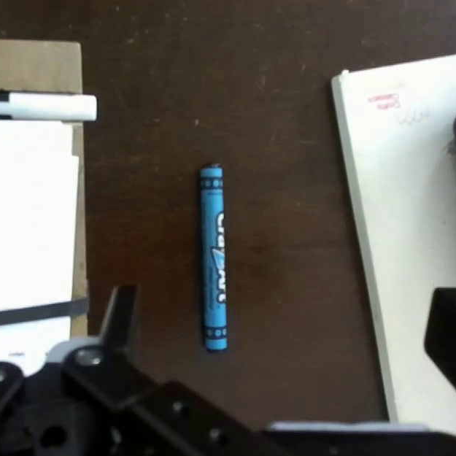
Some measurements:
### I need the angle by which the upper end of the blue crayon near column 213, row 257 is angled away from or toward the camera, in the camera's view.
Toward by 8 degrees.

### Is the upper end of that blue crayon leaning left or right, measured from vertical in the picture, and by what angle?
Left by 1 degree.

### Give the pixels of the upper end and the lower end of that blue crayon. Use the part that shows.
column 211, row 164 and column 215, row 351

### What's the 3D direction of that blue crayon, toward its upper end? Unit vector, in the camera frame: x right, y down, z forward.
[-0.02, -1.00, -0.08]

